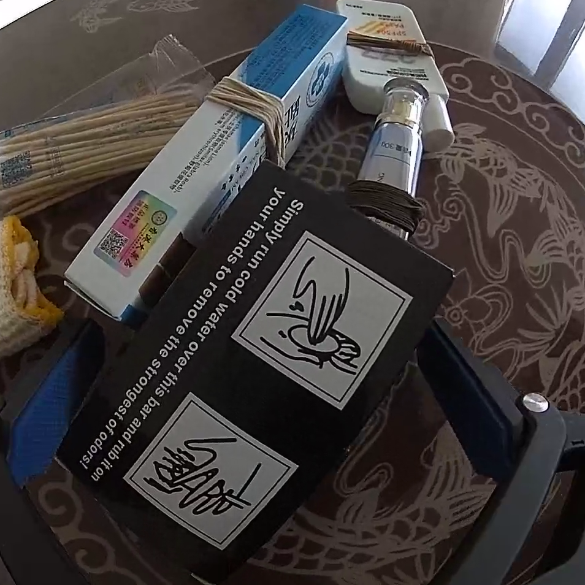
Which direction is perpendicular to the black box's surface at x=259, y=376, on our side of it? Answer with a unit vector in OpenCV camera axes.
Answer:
[-0.01, -0.18, -0.98]
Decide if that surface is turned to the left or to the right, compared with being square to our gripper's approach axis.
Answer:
Left.
